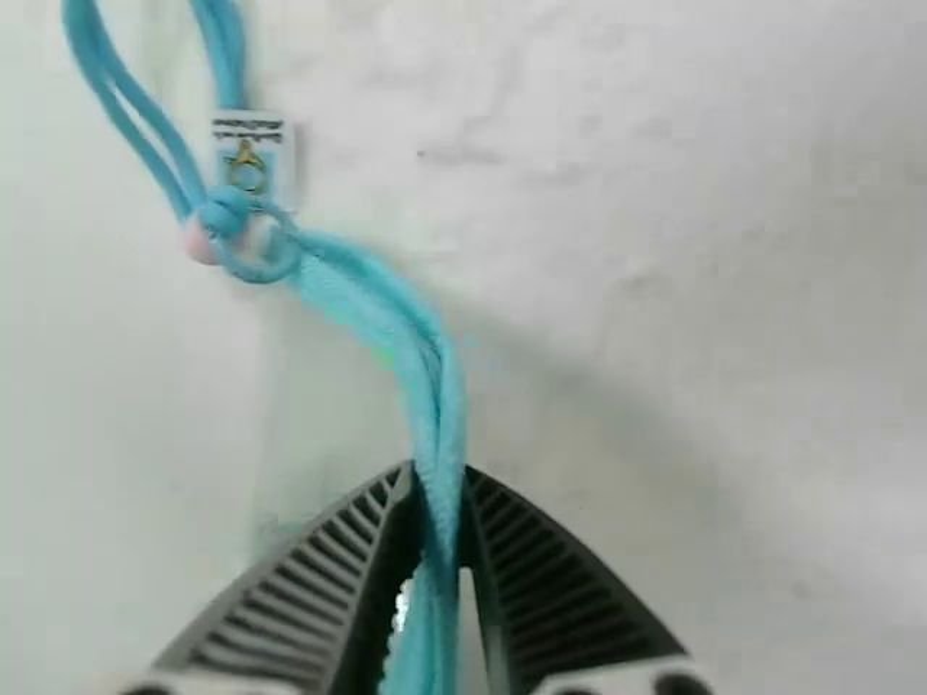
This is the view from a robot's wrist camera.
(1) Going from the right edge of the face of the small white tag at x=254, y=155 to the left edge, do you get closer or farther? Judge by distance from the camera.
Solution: farther
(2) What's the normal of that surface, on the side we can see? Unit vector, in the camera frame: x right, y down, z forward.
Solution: x=-0.30, y=0.32, z=-0.90
